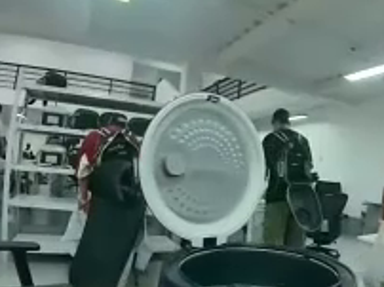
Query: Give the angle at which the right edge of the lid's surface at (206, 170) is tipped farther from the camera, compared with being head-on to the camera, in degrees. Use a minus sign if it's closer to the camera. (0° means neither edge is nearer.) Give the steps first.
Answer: Normal (right, down, forward): [0.50, -0.09, -0.86]
Result: 33
